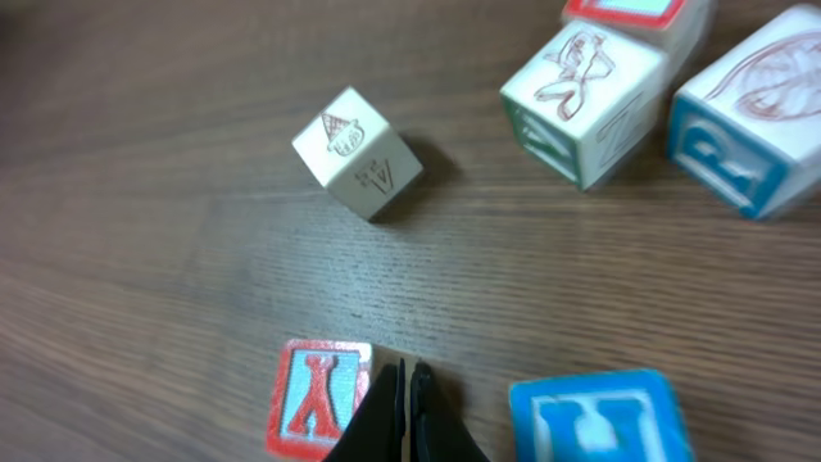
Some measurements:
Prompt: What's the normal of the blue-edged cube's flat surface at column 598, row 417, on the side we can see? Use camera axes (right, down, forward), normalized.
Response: x=-0.40, y=-0.37, z=-0.84

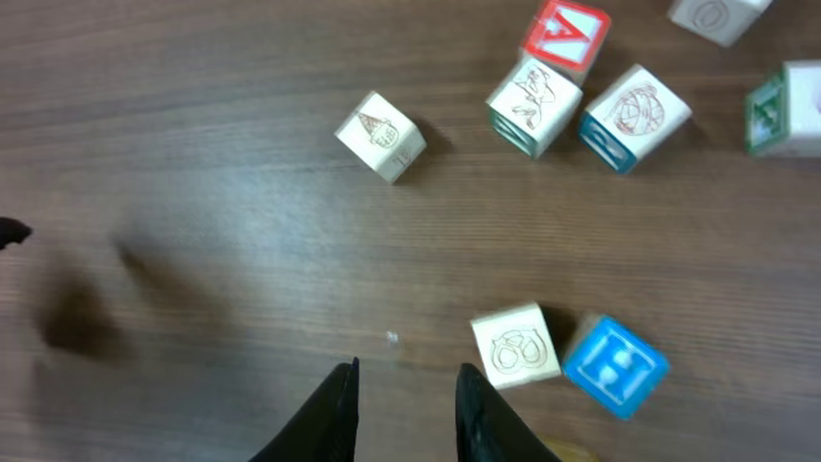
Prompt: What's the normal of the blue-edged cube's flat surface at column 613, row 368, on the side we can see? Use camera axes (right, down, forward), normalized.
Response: x=-0.20, y=-0.12, z=-0.97

